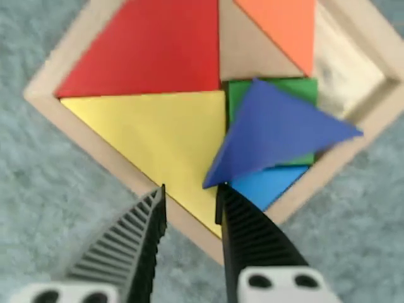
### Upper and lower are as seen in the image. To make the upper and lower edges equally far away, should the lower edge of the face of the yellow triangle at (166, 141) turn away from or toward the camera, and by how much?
turn it 19° toward the camera

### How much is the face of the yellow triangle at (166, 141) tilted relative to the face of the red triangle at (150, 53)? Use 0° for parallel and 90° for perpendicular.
2°

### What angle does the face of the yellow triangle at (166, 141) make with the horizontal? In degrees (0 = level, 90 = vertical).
3°

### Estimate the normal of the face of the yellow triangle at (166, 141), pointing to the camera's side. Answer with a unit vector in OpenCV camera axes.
(0.00, 0.35, -0.94)

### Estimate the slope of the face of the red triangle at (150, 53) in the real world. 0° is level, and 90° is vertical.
5°

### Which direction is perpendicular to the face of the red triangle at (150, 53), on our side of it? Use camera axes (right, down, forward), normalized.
(-0.01, 0.31, -0.95)

